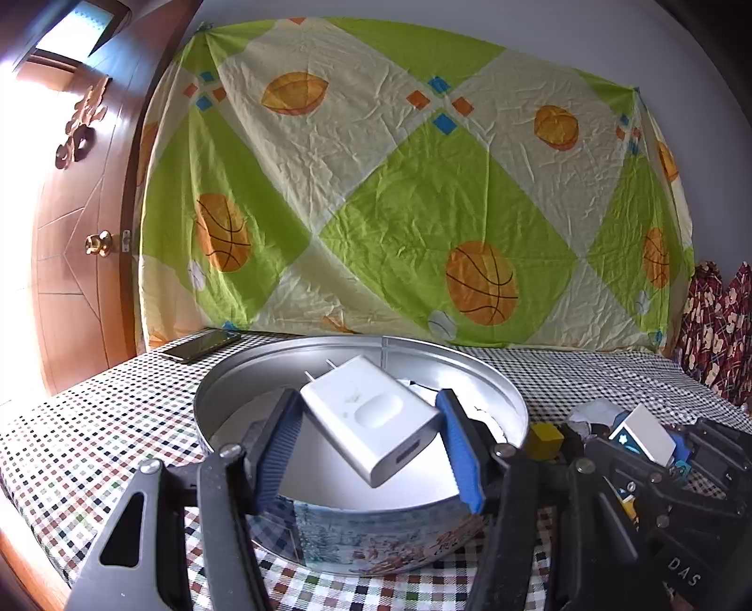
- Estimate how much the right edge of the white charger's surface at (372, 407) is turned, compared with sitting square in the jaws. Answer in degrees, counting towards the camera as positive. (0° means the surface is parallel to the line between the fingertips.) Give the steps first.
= Normal (right, down, forward): (-0.04, -0.84, -0.55)
Line between the fingertips: (1.00, 0.01, 0.04)
Result: 4
